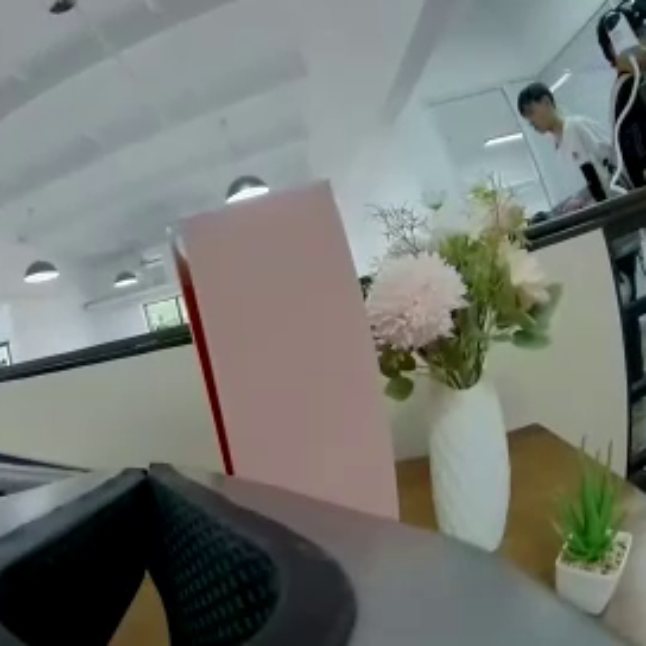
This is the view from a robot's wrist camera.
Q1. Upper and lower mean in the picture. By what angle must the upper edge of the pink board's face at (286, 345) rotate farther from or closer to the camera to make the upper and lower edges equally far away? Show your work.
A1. Normal (right, down, forward): x=0.31, y=0.00, z=-0.95
Result: Turn it farther from the camera by 4°.

